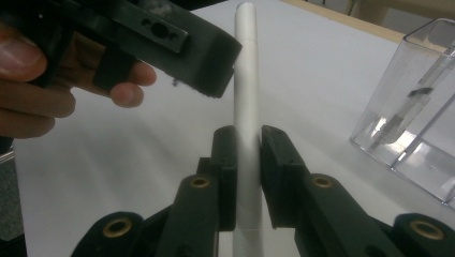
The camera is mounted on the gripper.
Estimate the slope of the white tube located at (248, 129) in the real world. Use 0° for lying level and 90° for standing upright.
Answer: 27°
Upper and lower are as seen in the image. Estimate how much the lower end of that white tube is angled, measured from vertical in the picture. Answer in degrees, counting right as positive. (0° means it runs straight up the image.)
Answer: 1
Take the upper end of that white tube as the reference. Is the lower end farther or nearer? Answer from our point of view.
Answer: nearer
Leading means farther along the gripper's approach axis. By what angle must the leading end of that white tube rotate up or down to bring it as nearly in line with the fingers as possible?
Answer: turn it down by 56°
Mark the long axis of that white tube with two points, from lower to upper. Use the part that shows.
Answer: (249, 256) and (246, 3)
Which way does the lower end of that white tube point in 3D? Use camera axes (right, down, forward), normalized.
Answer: [-0.01, 0.96, -0.28]
